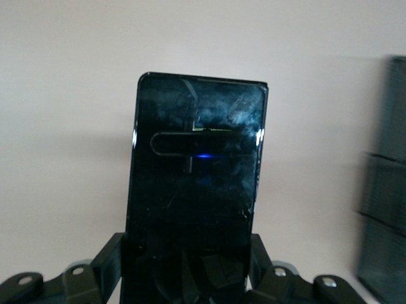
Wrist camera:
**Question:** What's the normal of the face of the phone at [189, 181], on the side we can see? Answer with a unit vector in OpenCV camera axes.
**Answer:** x=0.00, y=0.05, z=-1.00

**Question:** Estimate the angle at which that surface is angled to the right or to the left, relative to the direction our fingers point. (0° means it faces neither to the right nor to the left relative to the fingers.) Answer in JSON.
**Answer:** {"direction": "none", "degrees": 0}

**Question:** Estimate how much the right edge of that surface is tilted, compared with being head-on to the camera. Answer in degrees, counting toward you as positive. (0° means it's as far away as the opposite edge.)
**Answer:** 3

